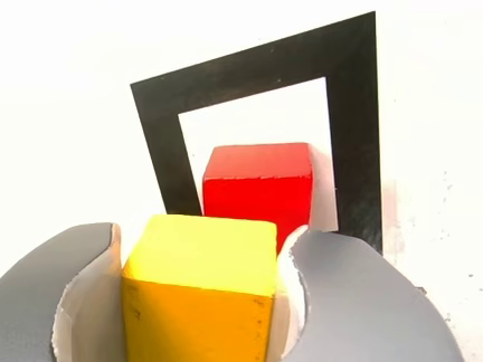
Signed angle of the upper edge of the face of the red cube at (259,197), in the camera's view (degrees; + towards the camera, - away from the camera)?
26

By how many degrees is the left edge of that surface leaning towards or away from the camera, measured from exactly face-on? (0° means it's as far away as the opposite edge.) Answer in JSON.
{"direction": "away", "degrees": 2}

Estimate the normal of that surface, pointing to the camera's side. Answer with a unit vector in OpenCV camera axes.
(-0.06, 0.40, -0.91)

